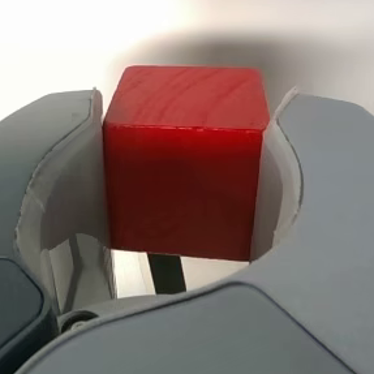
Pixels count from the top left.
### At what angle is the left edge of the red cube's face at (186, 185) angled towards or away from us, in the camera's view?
3° away

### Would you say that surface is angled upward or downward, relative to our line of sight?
down

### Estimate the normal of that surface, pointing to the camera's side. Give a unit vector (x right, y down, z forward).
x=-0.04, y=0.51, z=-0.86

